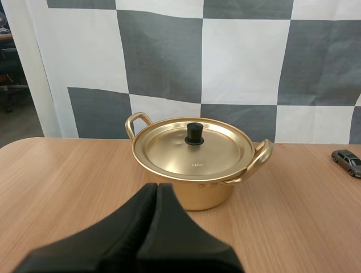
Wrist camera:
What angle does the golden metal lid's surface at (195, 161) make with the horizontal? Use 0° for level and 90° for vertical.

2 degrees

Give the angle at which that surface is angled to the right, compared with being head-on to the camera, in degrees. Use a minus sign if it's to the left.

0

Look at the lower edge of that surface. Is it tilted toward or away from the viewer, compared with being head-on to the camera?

toward

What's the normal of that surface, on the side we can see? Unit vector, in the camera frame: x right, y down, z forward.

(-0.03, -0.87, -0.50)

